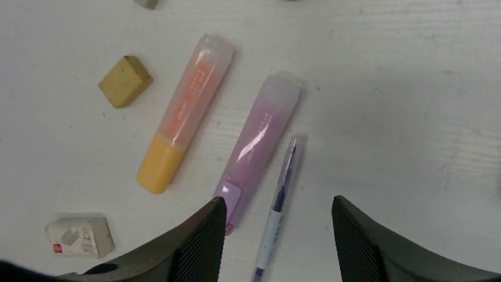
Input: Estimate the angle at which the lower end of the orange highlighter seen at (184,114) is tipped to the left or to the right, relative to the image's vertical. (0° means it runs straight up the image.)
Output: 26° left.
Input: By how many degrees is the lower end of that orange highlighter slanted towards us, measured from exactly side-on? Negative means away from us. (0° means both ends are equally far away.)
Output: -20
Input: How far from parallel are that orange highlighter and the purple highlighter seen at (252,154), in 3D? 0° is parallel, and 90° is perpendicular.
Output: 6°.
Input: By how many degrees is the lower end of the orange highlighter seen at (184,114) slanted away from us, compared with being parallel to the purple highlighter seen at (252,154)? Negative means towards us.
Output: 2
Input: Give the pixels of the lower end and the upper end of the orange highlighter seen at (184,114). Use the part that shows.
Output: (148,191) and (221,39)
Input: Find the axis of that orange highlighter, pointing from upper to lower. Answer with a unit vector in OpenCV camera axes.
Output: [-0.47, 0.83, 0.30]
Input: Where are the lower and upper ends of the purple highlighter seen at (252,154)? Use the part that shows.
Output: (219,231) and (285,79)
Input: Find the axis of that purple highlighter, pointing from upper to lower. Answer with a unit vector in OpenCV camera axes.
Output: [-0.38, 0.88, 0.28]
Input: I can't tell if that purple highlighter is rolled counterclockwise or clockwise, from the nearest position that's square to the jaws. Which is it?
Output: CW.
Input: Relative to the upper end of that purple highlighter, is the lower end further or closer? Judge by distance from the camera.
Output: Further.
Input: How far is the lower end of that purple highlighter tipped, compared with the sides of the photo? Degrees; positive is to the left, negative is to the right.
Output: 23
